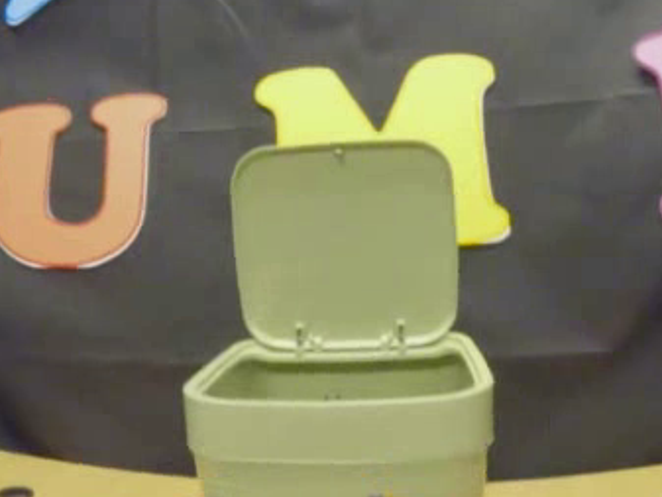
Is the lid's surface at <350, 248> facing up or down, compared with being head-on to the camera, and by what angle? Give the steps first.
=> Normal (right, down, forward): (-0.08, 0.18, -0.98)
Result: down by 11°
